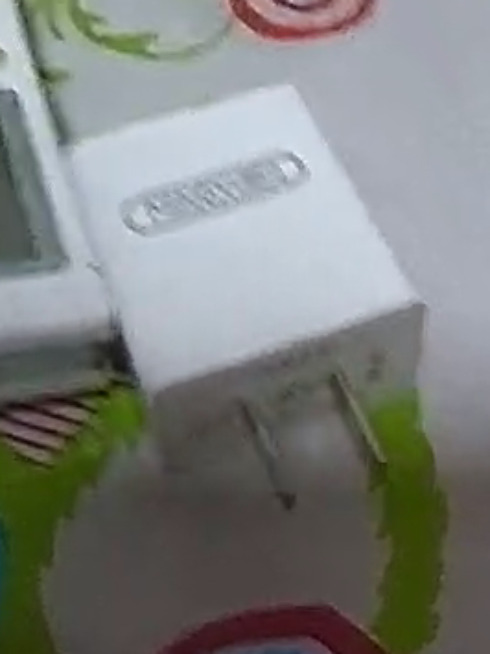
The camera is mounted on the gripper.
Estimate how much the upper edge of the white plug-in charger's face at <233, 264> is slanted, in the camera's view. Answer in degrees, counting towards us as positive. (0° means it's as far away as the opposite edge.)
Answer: -35
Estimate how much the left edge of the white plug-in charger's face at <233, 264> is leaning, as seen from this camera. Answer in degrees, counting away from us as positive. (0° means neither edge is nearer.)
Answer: 3
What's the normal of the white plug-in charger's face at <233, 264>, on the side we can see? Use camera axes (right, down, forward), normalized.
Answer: x=-0.04, y=-0.53, z=-0.85
